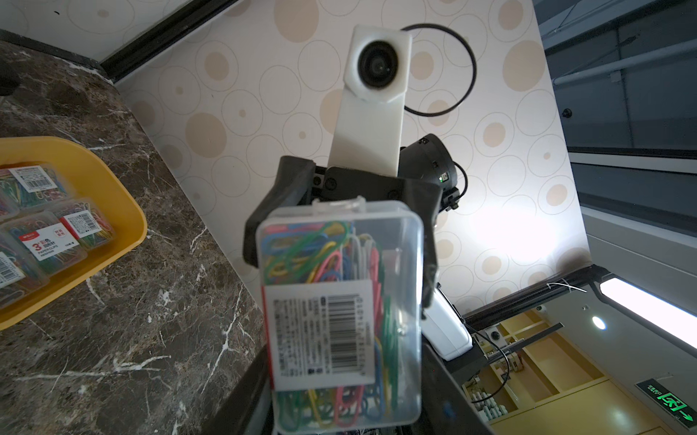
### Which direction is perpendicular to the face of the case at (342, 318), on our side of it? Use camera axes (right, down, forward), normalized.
[0.05, 0.09, -0.99]

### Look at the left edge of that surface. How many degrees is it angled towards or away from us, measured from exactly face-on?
2° towards

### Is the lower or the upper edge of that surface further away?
Lower

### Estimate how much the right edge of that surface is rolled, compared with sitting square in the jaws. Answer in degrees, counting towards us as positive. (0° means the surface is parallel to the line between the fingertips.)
-2

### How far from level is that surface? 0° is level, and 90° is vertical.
84°

